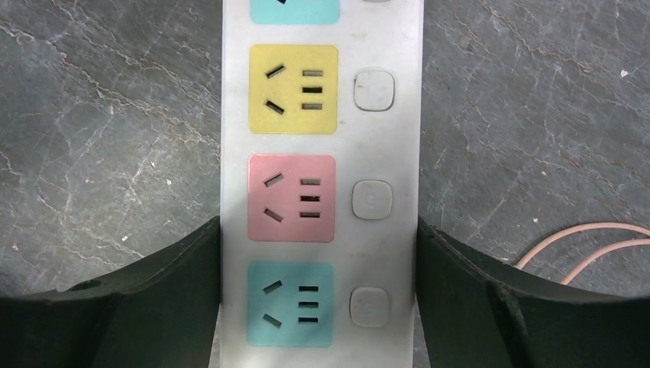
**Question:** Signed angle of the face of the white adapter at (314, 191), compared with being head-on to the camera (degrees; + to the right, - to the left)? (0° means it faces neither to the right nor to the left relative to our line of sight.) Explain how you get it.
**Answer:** Normal (right, down, forward): x=0.09, y=0.05, z=-0.99
Result: 3

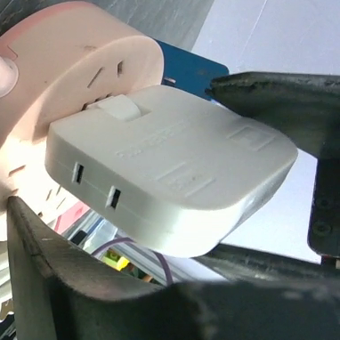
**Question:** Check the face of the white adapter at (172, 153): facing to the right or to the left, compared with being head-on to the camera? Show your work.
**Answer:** Normal (right, down, forward): x=0.28, y=-0.77, z=-0.58
Result: right

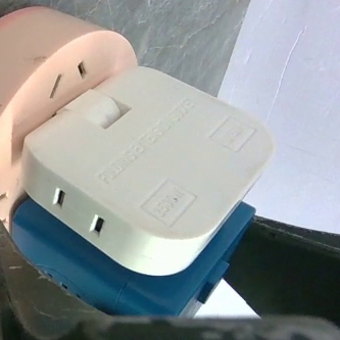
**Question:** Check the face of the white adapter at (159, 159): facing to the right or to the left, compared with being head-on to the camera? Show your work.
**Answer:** Normal (right, down, forward): x=0.28, y=-0.67, z=-0.69
Result: right

